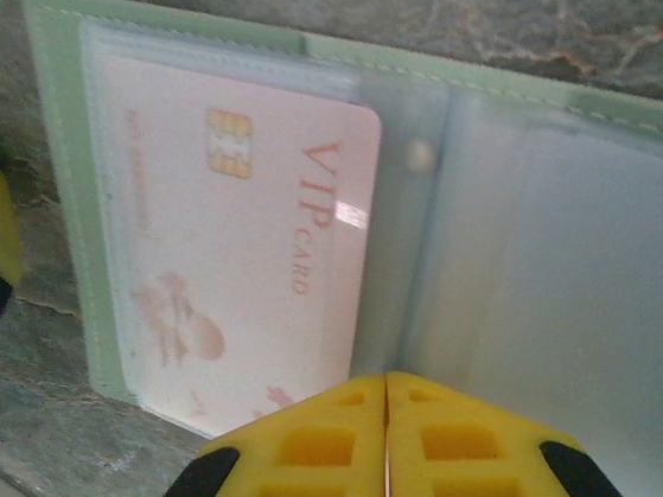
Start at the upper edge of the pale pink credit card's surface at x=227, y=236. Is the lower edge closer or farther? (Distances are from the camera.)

farther

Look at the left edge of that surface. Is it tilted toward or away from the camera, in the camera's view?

away

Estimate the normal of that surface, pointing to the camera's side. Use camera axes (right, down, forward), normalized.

(-0.45, 0.39, -0.80)

